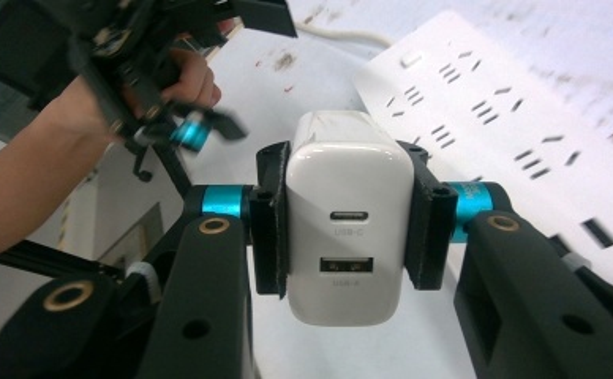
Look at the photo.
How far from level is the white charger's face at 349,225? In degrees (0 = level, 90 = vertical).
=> 59°
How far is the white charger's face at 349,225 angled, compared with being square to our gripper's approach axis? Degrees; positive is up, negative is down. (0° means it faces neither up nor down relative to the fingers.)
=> 0
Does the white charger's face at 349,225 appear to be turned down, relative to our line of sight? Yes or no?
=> Yes
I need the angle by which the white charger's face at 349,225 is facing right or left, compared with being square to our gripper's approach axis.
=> Left by 1°
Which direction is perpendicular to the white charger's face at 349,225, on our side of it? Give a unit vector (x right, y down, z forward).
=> [-0.02, 0.32, -0.95]
